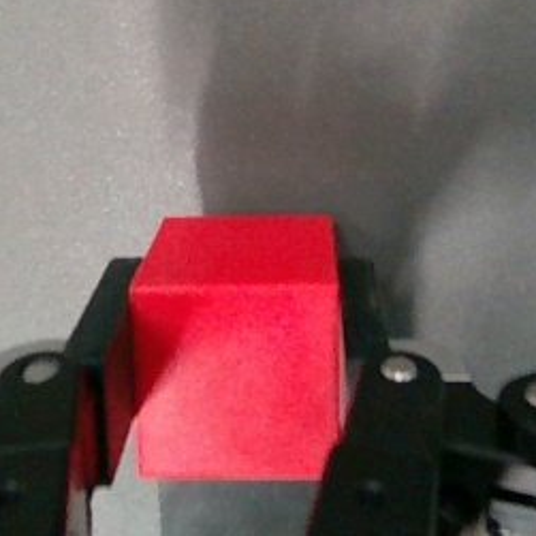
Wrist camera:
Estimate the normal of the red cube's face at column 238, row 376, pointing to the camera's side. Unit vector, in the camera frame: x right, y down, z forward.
x=-0.10, y=0.39, z=-0.91
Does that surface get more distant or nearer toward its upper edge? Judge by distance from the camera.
nearer
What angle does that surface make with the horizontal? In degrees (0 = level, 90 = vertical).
9 degrees
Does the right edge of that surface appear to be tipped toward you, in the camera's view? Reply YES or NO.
YES
